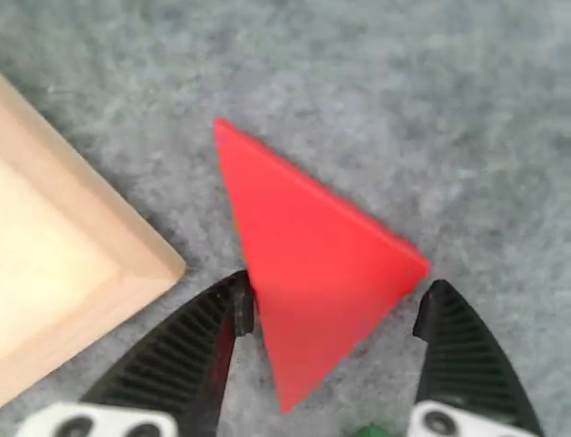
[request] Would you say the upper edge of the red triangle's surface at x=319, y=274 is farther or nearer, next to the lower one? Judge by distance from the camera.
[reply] nearer
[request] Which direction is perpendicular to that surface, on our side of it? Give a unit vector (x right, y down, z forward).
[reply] x=-0.03, y=0.41, z=-0.91
